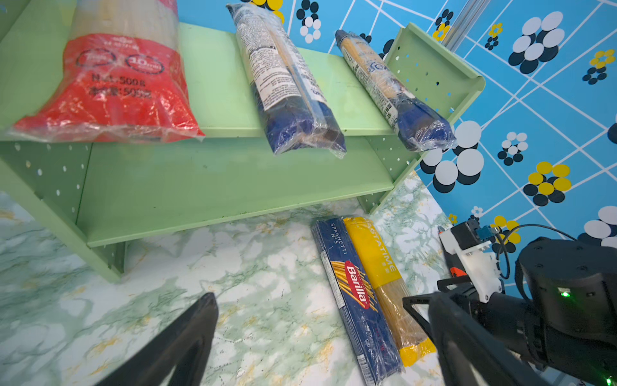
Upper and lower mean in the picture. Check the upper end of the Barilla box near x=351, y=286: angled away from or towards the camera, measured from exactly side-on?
Away.
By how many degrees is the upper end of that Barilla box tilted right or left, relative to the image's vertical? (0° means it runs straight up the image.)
22 degrees left.
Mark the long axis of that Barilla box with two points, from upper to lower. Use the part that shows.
x=324, y=217 and x=388, y=379
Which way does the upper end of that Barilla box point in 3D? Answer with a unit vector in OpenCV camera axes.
[-0.31, -0.78, 0.54]
